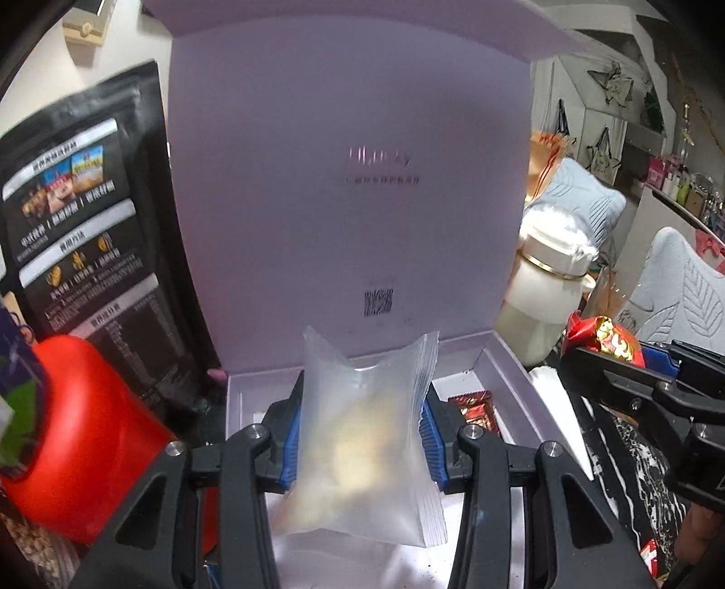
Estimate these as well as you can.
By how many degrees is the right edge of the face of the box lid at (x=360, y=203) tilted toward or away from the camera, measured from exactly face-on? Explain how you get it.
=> Normal (right, down, forward): x=0.25, y=0.49, z=-0.84
Result: away from the camera by 14°
